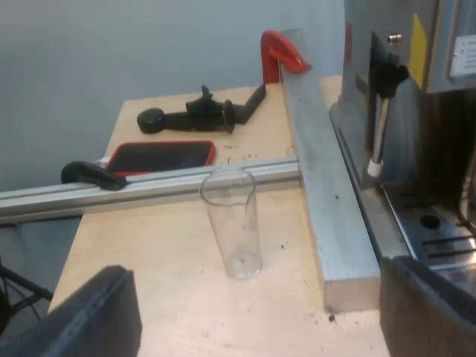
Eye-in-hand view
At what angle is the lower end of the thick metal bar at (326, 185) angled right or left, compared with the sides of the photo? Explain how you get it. Ends: lower (361, 311); upper (293, 61)
Result: 15° right.
